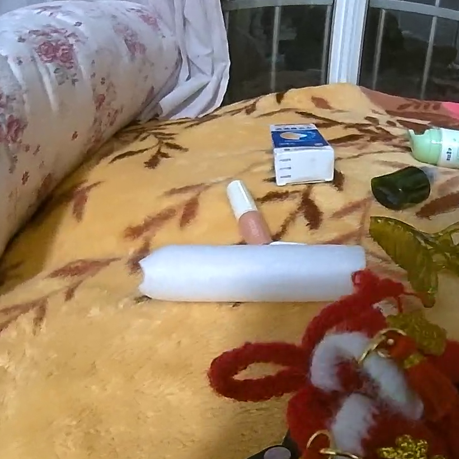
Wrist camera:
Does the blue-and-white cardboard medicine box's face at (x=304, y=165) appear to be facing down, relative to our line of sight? yes
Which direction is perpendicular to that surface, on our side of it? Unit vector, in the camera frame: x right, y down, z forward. x=-0.05, y=0.40, z=-0.92
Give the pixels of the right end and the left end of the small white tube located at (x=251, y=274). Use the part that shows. (x=365, y=277) and (x=139, y=273)
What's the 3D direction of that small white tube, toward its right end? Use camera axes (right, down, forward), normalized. x=0.98, y=0.03, z=-0.18
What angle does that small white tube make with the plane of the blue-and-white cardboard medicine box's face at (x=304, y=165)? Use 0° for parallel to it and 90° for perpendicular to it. 8°
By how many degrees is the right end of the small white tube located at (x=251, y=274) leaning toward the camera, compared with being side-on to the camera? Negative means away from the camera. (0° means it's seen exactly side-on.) 7
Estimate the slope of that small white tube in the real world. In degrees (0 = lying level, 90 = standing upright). 5°
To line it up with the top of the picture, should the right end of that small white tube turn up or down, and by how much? turn it 1° up
